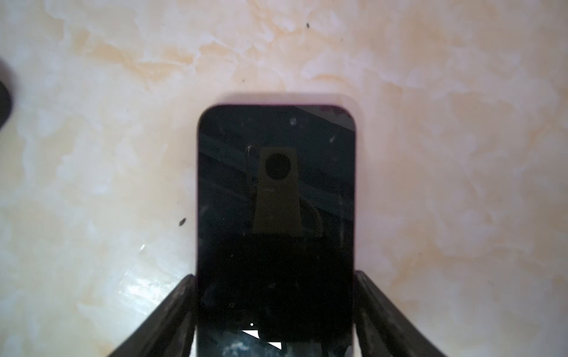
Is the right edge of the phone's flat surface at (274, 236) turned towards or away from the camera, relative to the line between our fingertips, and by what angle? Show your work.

Normal (right, down, forward): [0.06, 0.05, -1.00]
Line between the fingertips: [1.00, 0.00, 0.06]
Result: 0°

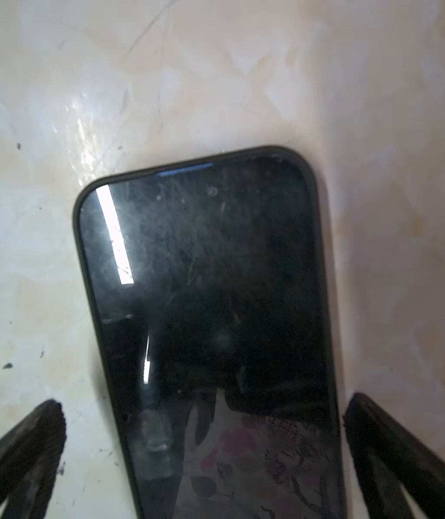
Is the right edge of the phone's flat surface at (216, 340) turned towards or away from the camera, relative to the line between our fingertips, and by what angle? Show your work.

Normal (right, down, forward): [-0.01, 0.23, -0.97]
Line between the fingertips: [1.00, 0.00, 0.08]
Result: towards by 5°

